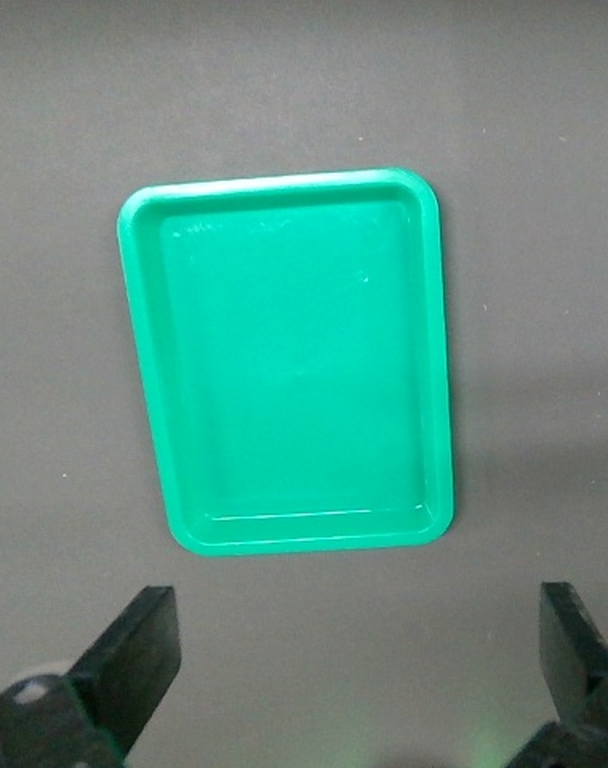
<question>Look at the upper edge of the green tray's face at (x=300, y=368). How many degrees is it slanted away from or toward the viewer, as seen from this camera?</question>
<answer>13° toward.</answer>
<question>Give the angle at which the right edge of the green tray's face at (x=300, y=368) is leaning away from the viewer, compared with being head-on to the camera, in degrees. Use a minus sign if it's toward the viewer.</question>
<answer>-9</answer>
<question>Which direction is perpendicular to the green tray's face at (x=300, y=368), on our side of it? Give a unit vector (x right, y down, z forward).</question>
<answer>x=-0.15, y=0.24, z=-0.96</answer>
